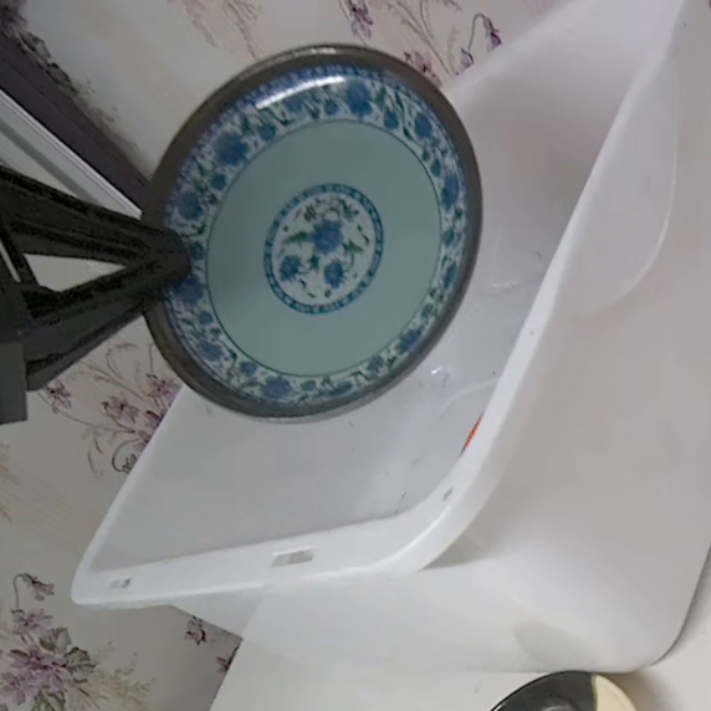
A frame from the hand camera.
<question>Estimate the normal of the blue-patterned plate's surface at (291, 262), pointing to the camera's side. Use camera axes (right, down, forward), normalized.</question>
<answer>[-0.37, -0.30, -0.88]</answer>
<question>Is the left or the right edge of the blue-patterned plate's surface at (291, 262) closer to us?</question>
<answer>The right edge</answer>
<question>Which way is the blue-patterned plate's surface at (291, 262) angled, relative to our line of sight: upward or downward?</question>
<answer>Upward</answer>
